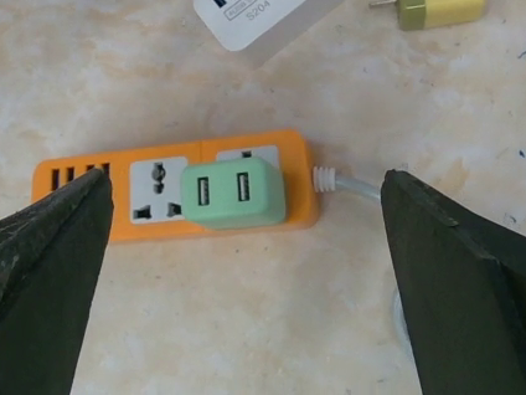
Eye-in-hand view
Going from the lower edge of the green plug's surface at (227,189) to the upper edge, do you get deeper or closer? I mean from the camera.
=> Deeper
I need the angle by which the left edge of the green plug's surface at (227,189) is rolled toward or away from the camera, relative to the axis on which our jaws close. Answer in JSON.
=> {"direction": "away", "degrees": 14}
